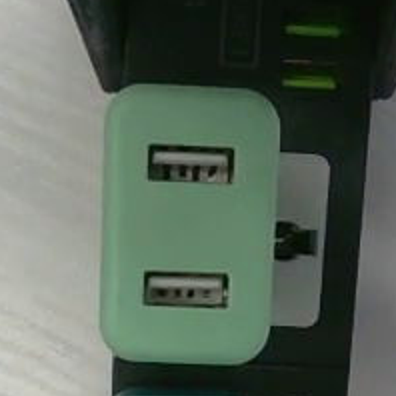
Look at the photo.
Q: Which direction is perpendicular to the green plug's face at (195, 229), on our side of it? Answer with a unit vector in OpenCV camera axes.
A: [0.10, -0.08, -0.99]
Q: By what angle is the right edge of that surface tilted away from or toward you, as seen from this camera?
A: Away from me by 6 degrees.
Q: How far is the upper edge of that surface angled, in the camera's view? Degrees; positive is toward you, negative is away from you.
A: -3
